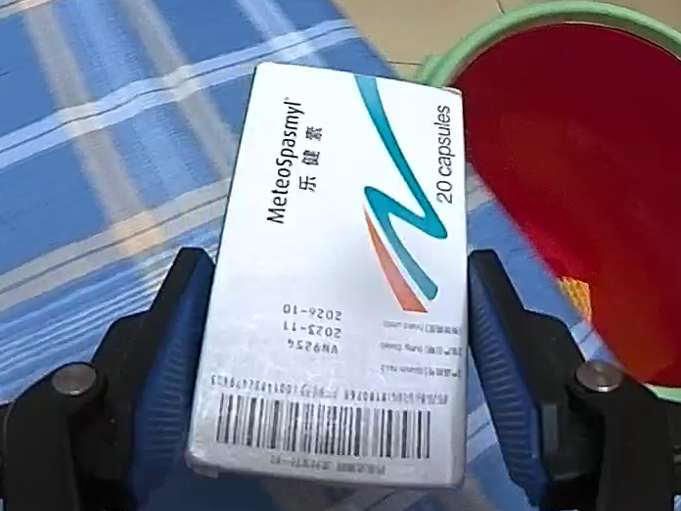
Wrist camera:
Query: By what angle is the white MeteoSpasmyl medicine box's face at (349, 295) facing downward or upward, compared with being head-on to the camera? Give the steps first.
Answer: Normal (right, down, forward): x=0.13, y=-0.37, z=-0.92
Result: 18° up
